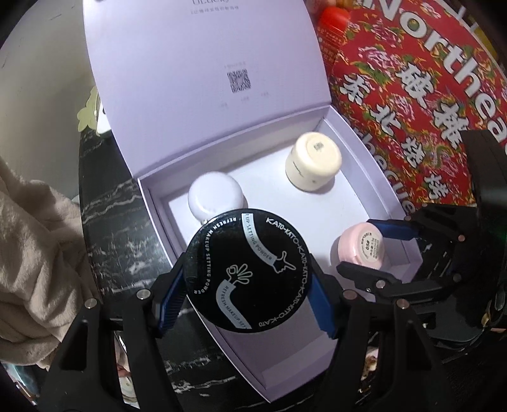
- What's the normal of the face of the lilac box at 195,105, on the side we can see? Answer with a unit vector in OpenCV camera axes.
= x=0.45, y=0.41, z=-0.79
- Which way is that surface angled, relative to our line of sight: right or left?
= Right
